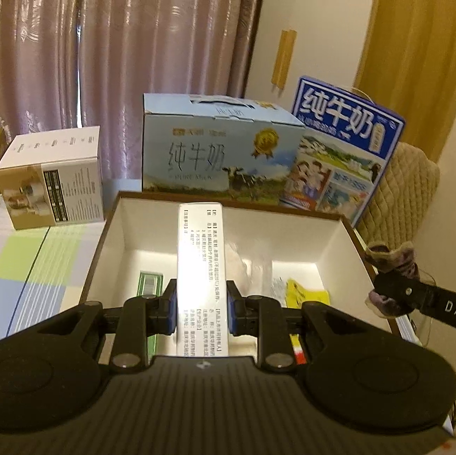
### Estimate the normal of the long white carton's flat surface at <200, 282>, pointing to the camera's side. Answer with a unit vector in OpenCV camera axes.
[0.08, -0.40, -0.91]

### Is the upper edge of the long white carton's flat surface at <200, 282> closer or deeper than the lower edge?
Deeper

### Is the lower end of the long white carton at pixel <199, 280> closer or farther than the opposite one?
Closer

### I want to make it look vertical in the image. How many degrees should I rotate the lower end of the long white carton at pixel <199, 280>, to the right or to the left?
Turn it 1° left

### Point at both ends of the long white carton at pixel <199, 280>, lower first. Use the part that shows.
<200, 356> and <199, 202>

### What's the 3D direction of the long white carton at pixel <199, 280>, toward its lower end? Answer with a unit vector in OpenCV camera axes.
[0.05, 0.92, -0.40]

